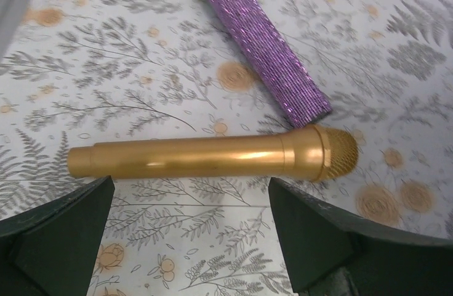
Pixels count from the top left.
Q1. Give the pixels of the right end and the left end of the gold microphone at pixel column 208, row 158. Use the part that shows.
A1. column 358, row 153 and column 67, row 162

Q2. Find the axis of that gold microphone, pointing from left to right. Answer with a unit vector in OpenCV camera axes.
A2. [0.99, -0.03, 0.12]

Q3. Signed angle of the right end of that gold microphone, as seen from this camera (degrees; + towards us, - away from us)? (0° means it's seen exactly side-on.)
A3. -4

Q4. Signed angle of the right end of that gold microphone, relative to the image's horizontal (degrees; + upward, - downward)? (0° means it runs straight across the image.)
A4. 2

